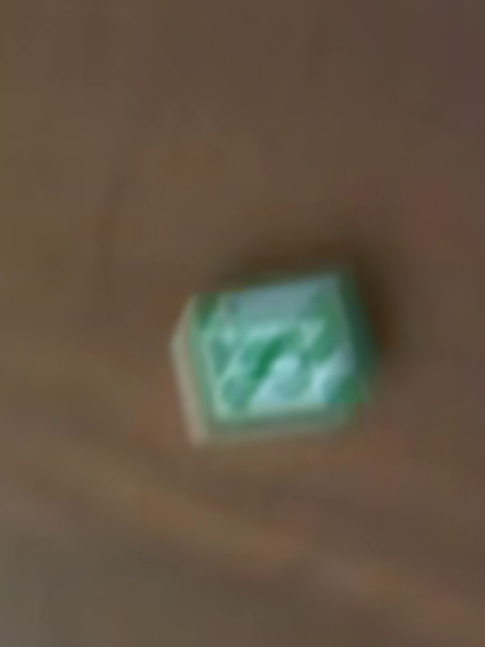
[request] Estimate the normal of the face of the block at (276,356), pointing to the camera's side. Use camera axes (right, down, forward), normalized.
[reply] x=0.08, y=-0.05, z=-1.00
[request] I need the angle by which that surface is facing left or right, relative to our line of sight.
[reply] Right by 6 degrees
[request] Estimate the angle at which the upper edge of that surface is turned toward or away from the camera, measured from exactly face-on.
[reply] Away by 1 degree
